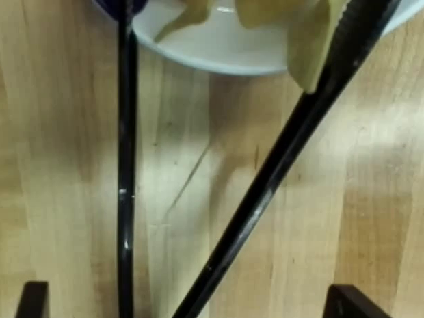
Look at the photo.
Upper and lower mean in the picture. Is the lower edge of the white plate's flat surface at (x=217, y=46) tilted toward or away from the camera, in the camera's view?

Toward the camera

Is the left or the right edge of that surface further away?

The right edge

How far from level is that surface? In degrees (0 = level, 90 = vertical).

40°

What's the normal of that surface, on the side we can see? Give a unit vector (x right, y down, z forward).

x=0.19, y=-0.39, z=-0.90

